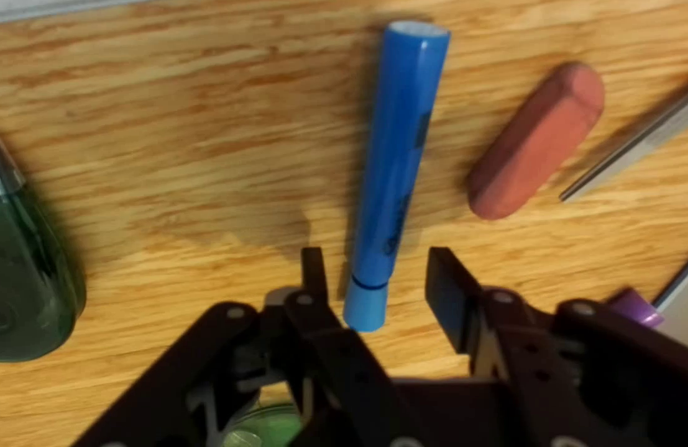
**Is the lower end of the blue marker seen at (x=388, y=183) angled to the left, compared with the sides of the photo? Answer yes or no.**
yes

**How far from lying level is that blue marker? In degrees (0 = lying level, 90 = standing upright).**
1 degree

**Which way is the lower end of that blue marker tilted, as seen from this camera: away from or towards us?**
away

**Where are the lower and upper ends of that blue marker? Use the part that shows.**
(x=359, y=331) and (x=419, y=21)

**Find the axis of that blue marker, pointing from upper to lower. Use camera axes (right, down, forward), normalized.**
(-0.11, 0.80, 0.59)

